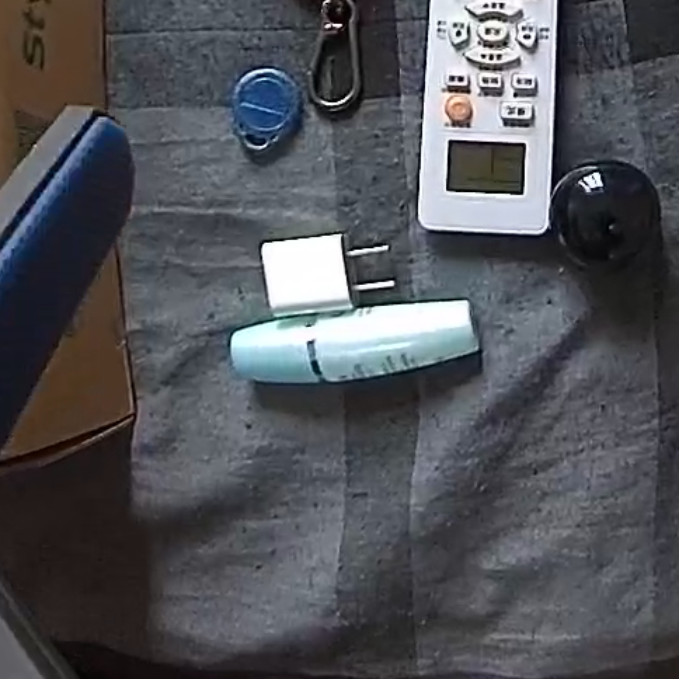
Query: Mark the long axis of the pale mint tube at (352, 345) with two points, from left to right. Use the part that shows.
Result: (230, 359) and (474, 324)
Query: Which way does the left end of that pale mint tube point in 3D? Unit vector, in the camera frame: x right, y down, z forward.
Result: (-0.96, 0.16, 0.22)
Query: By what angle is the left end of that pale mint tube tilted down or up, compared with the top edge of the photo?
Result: 8 degrees down
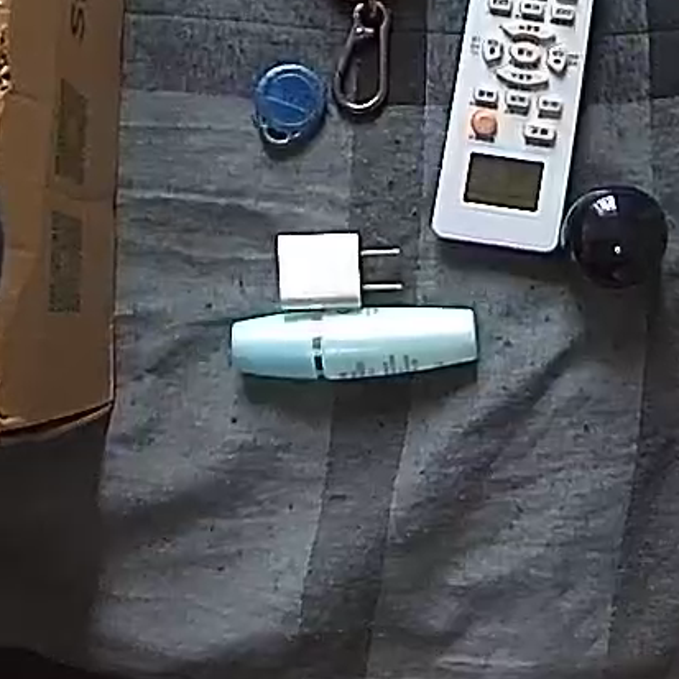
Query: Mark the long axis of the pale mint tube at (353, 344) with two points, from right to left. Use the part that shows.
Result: (476, 334) and (230, 348)
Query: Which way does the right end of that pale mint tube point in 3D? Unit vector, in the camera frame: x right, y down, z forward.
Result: (0.99, -0.06, -0.09)
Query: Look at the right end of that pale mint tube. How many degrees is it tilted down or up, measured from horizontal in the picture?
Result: 3 degrees up
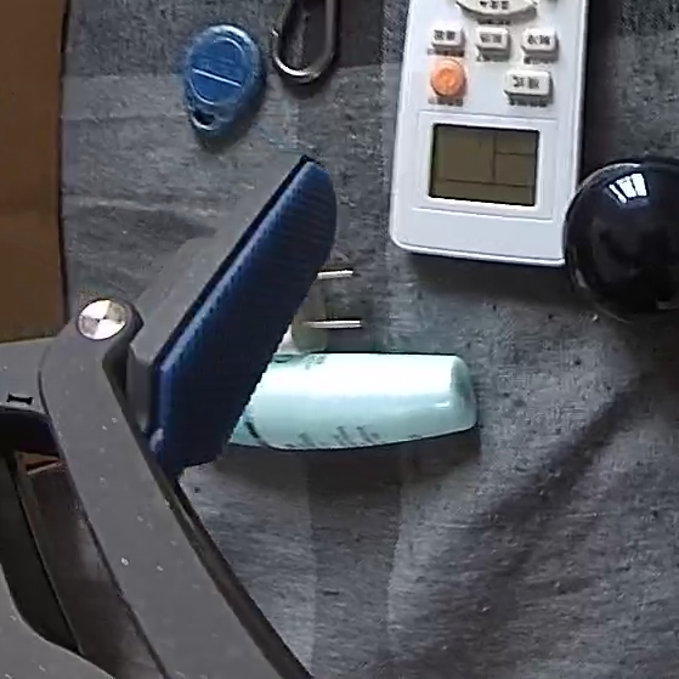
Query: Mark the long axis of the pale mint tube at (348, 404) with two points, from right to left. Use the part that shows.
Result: (472, 385) and (224, 415)
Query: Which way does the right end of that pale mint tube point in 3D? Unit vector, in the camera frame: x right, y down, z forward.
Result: (0.92, -0.18, -0.34)
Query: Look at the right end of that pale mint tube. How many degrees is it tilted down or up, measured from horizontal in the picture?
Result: 7 degrees up
